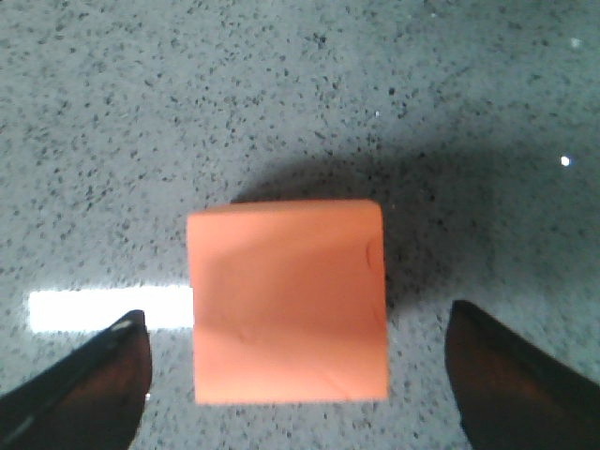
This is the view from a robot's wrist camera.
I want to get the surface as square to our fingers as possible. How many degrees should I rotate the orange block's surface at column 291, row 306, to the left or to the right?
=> turn it 3° to the right
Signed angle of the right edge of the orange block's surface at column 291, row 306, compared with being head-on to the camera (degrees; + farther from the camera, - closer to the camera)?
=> -5
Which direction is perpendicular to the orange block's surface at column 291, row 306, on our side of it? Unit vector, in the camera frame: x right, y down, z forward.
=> x=-0.06, y=0.07, z=-1.00
